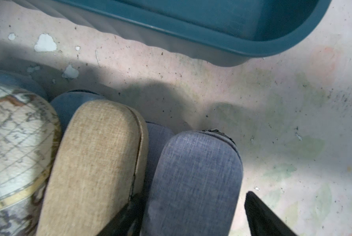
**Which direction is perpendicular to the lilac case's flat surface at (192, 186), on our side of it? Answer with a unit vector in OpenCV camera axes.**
x=-0.11, y=-0.06, z=-0.99

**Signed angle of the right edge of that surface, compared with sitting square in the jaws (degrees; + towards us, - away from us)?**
0

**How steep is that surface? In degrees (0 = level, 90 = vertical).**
7 degrees.

